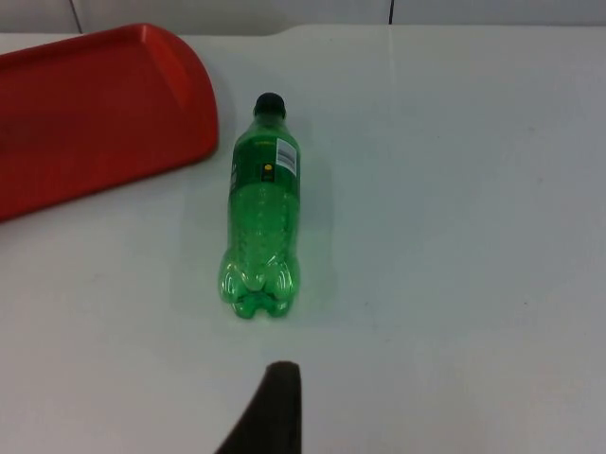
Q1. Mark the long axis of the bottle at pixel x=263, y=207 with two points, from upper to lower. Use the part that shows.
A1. x=267, y=92 and x=259, y=318

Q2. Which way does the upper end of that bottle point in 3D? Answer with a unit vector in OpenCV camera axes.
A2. x=-0.01, y=-0.81, z=0.58

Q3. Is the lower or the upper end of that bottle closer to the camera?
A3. lower

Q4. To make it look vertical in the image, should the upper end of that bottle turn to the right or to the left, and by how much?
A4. turn it 2 degrees left

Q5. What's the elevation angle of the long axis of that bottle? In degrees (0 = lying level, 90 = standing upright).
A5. 5 degrees

